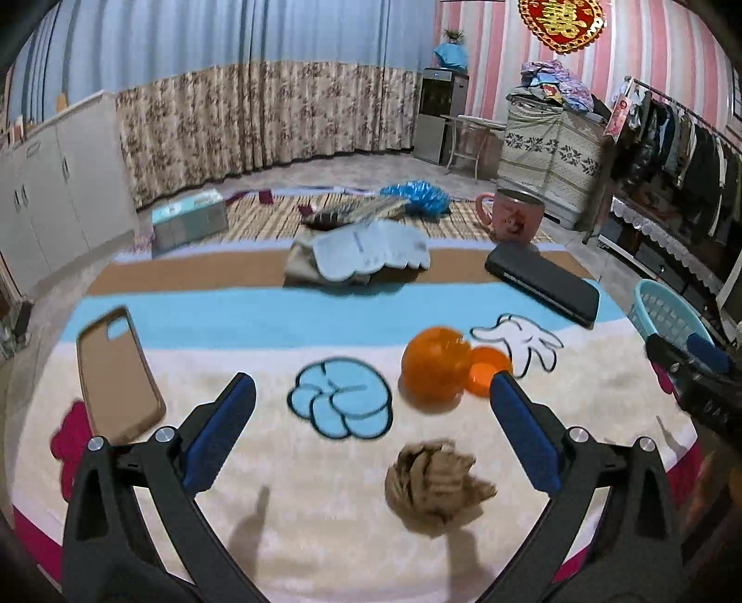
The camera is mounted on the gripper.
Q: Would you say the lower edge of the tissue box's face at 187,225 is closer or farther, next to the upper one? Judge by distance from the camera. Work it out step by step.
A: Normal (right, down, forward): [0.64, 0.46, -0.61]
Result: farther
